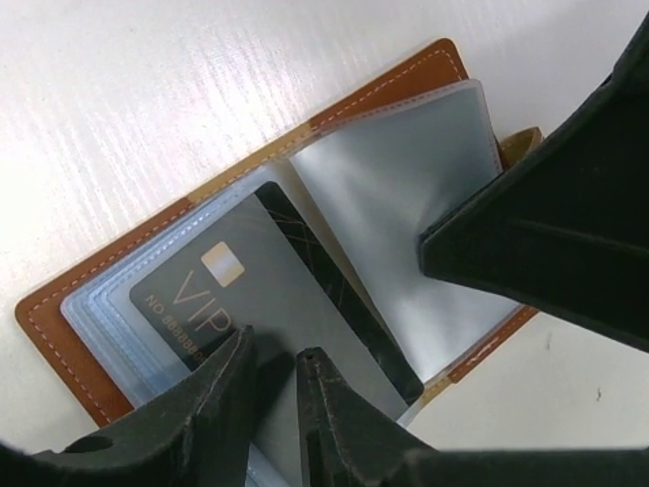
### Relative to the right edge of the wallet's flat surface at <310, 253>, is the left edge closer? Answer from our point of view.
Yep.

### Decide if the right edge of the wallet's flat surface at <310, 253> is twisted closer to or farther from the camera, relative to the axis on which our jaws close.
Farther from the camera.

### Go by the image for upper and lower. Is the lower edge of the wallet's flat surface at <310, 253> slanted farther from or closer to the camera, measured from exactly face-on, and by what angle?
2° closer to the camera.

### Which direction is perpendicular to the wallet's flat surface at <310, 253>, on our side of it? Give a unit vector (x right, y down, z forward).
x=0.38, y=-0.04, z=-0.93

